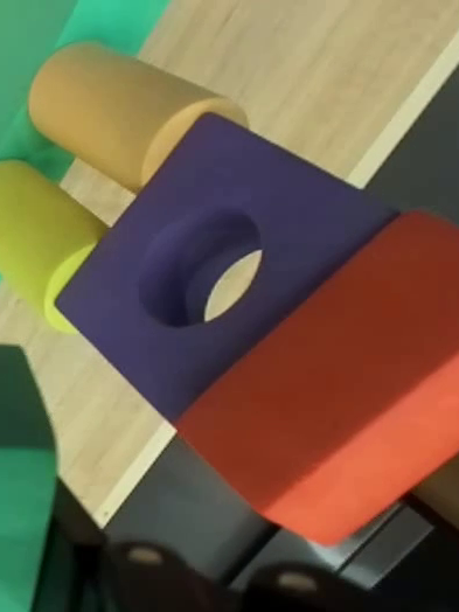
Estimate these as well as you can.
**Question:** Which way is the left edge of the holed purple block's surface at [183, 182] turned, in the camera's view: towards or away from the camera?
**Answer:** Away from the camera.

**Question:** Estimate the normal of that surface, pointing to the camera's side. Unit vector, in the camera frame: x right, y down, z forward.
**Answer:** [-0.53, -0.37, -0.77]

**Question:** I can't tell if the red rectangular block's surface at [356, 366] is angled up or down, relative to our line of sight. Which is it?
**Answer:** Up.

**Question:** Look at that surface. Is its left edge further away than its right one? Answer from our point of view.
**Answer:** Yes.

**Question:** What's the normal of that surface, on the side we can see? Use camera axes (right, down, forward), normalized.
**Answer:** [-0.43, -0.43, -0.80]

